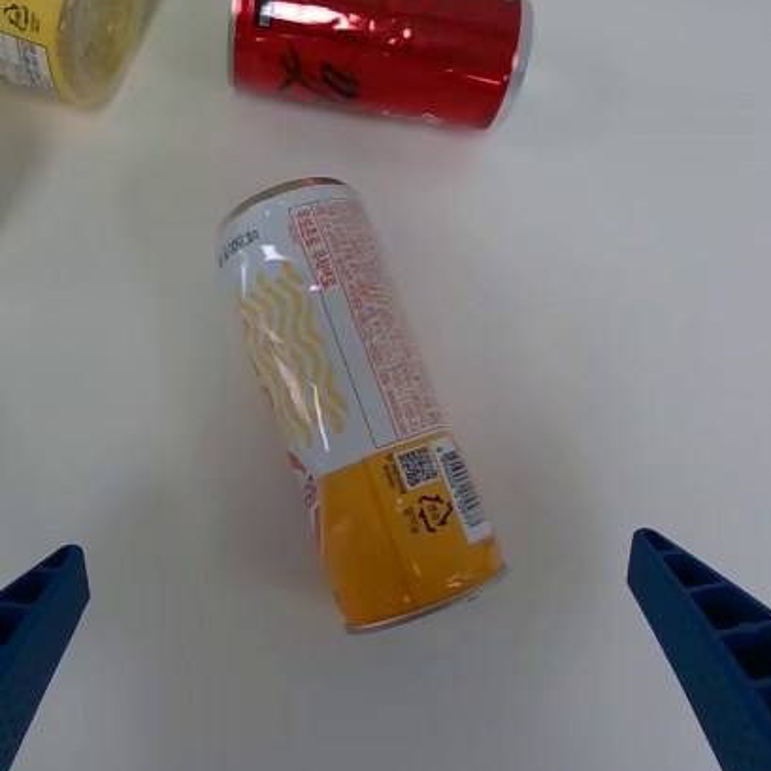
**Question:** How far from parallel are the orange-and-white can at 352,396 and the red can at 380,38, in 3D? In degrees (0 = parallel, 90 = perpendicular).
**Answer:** 65 degrees

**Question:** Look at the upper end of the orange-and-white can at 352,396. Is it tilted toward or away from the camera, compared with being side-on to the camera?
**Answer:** away

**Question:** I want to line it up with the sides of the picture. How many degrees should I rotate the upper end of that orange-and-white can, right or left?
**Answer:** turn it 19 degrees right

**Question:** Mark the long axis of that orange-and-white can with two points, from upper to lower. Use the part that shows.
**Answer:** 279,187 and 427,613

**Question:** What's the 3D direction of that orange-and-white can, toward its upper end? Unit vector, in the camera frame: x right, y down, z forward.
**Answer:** [-0.33, -0.93, 0.15]

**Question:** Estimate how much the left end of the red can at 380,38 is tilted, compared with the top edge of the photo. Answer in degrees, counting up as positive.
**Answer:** 11

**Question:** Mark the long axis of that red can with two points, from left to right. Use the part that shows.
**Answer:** 231,10 and 526,66

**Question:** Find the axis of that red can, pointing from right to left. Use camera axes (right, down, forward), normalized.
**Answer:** [-0.98, -0.14, -0.15]

